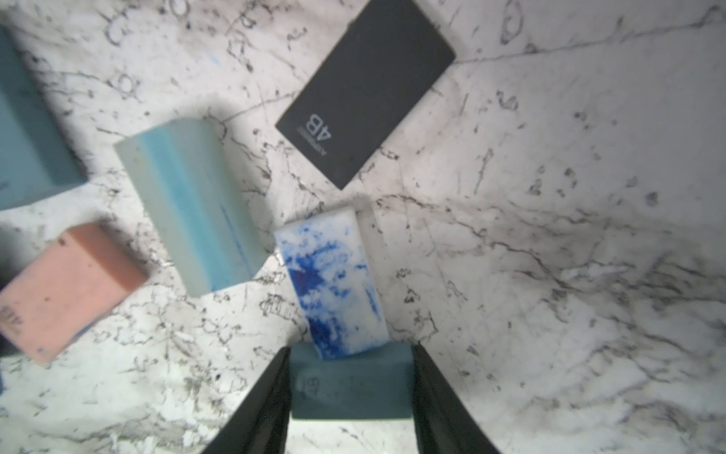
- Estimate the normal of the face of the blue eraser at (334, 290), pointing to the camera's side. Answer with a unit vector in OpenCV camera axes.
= (0.06, 0.26, -0.96)
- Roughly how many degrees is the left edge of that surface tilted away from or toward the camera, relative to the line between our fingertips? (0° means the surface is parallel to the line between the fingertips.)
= 2 degrees toward
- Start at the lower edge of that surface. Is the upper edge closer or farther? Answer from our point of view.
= Closer
